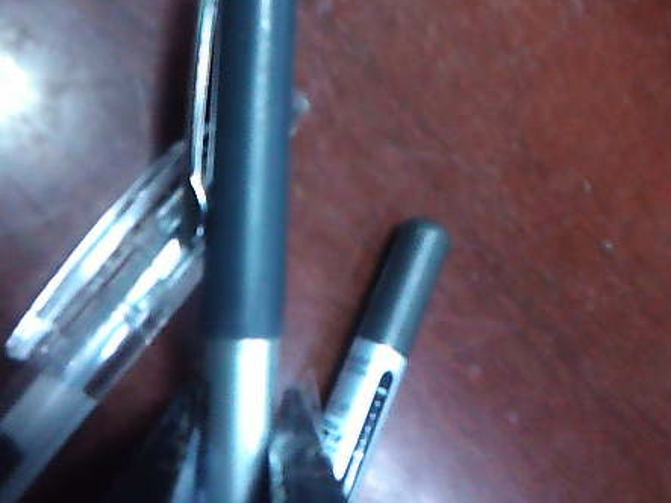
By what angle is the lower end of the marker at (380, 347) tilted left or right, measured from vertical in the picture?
left by 21 deg
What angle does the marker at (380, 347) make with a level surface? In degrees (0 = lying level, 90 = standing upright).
1 deg
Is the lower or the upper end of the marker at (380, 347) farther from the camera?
the upper end
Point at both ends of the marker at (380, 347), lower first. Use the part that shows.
(326, 488) and (429, 220)
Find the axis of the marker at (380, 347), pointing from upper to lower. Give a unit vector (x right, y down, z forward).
(-0.40, 0.89, -0.23)
